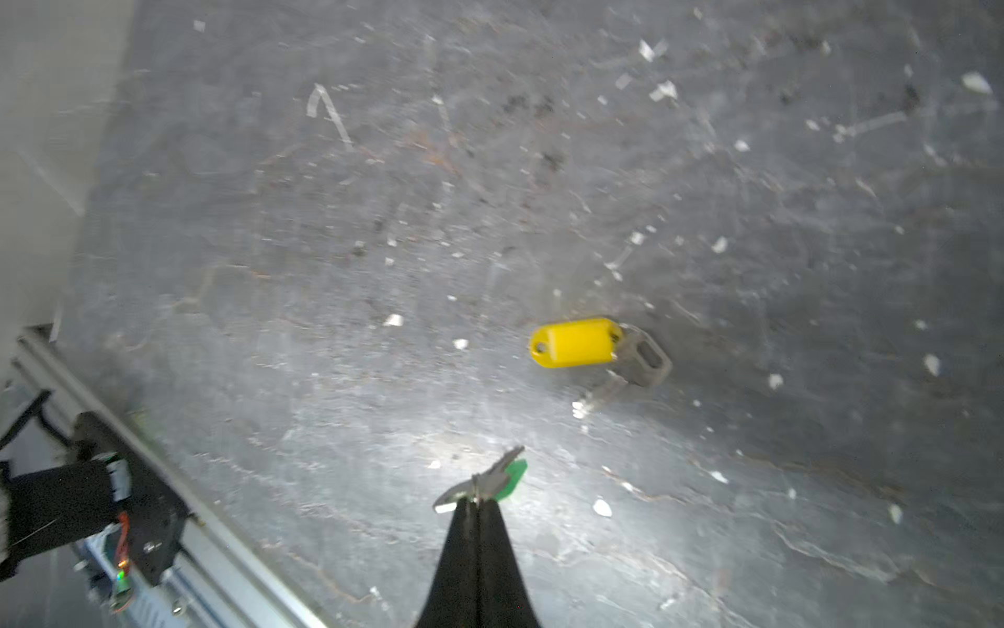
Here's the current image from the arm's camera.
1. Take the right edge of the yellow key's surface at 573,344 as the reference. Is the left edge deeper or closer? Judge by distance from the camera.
deeper
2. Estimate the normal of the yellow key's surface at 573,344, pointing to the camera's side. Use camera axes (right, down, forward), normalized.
(-0.35, -0.04, -0.94)
